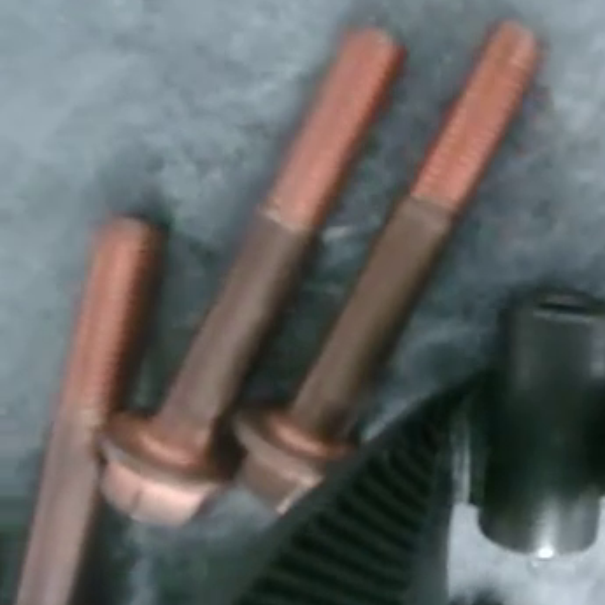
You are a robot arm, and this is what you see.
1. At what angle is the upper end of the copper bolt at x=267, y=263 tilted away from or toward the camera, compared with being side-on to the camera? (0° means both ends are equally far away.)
16 deg toward.
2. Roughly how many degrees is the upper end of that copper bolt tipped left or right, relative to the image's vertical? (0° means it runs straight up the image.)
27 deg right.
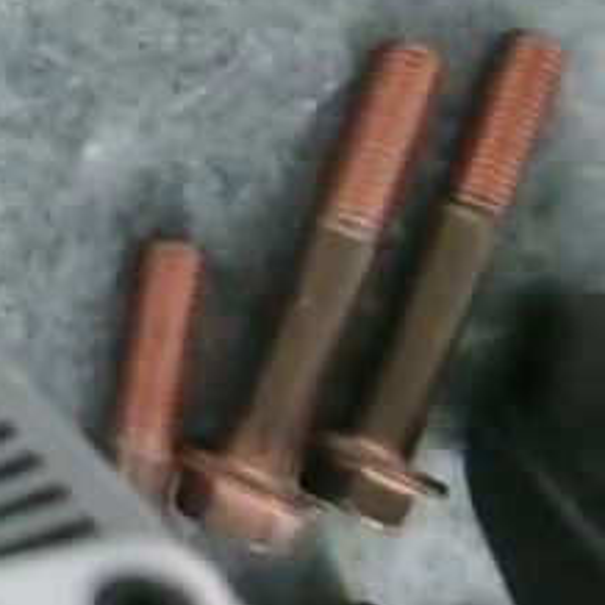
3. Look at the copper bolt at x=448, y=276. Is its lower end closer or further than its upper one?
Closer.
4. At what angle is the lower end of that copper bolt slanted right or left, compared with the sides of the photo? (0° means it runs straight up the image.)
20 deg left.
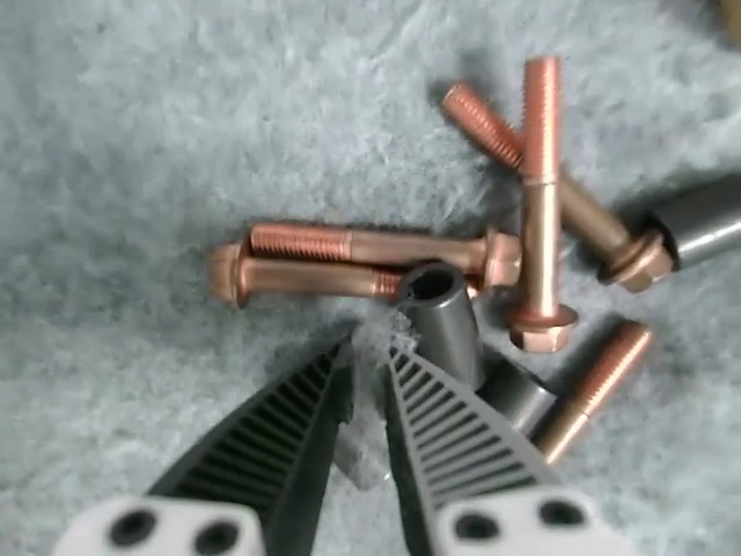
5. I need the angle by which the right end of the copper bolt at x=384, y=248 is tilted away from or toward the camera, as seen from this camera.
5 deg toward.
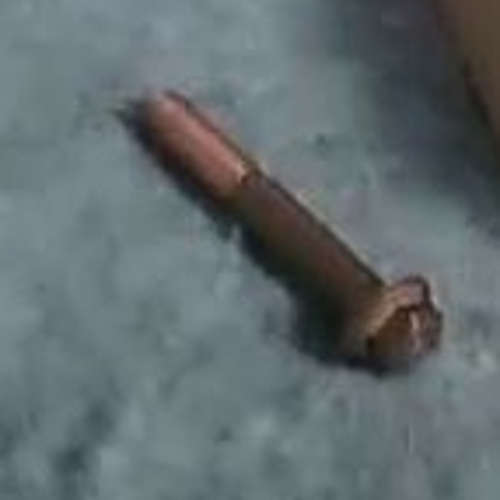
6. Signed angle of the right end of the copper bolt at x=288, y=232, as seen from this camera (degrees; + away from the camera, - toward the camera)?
-29
